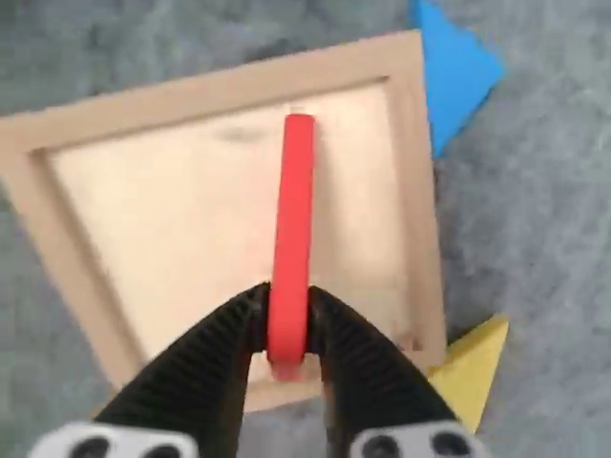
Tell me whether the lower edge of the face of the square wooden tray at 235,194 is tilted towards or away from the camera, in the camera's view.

Away.

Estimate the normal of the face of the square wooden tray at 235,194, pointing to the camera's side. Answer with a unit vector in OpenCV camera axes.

[0.19, 0.39, -0.90]

